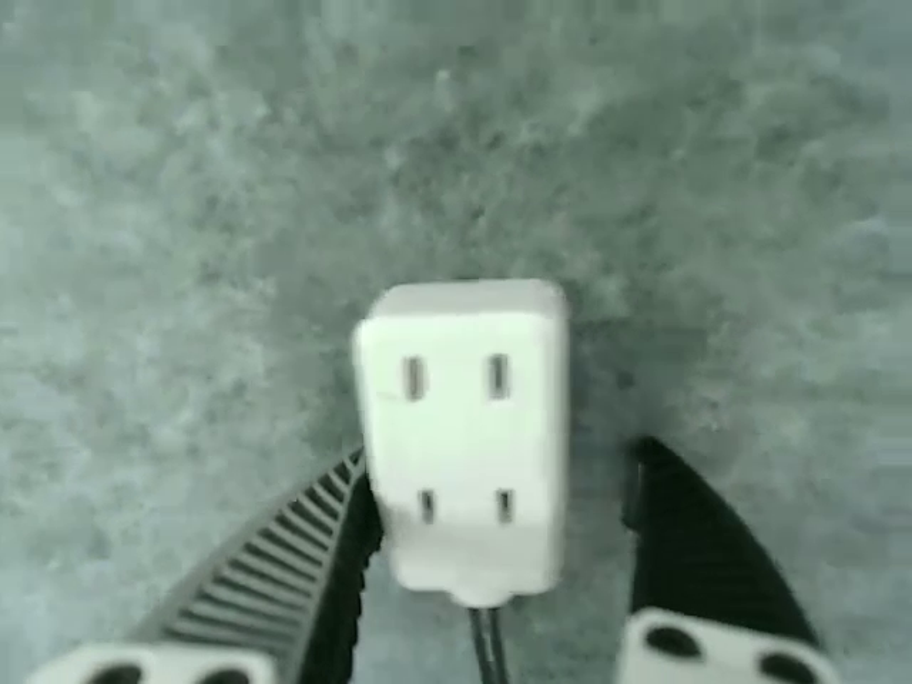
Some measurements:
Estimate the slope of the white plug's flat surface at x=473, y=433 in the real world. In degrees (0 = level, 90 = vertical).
7°

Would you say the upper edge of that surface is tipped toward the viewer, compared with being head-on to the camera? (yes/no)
Yes

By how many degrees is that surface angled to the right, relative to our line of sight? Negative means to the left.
4

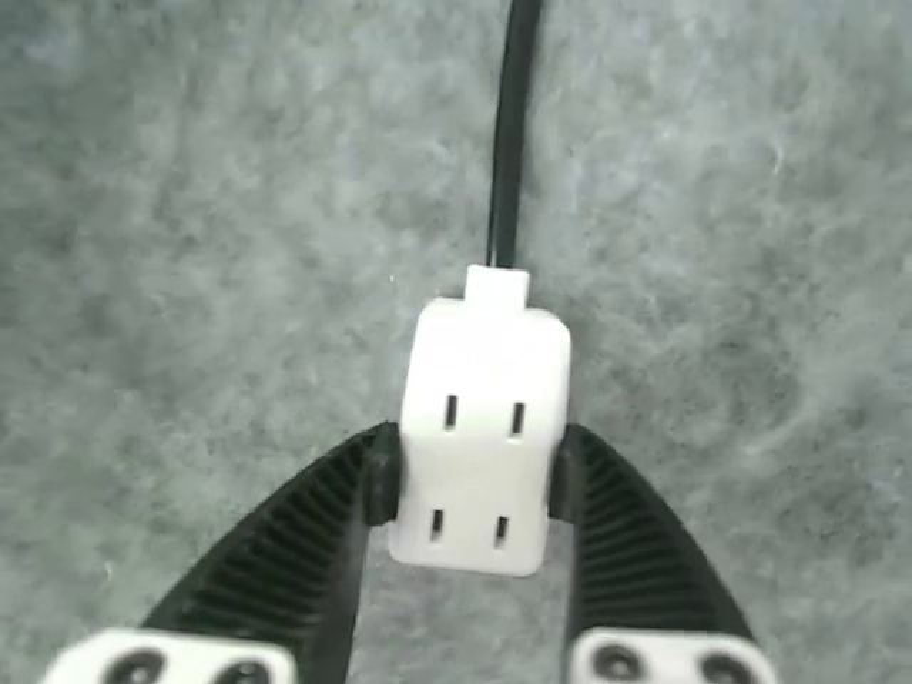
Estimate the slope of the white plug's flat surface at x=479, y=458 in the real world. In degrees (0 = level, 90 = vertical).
11°

